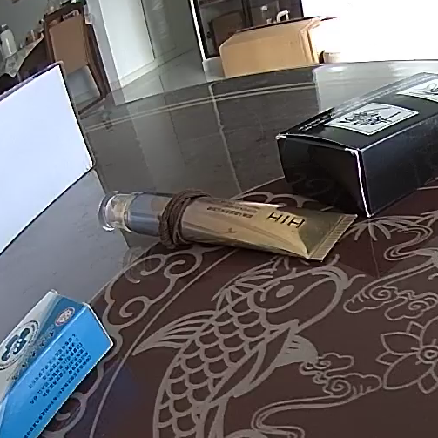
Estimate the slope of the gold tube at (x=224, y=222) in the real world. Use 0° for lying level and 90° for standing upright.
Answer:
10 degrees
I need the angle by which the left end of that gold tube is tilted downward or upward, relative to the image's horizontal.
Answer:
7 degrees upward
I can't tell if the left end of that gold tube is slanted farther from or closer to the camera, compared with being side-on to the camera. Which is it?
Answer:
Farther from the camera
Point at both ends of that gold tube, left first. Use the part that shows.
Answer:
(x=99, y=211) and (x=351, y=241)
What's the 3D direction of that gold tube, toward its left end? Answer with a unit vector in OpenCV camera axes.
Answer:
(-0.84, -0.13, 0.53)
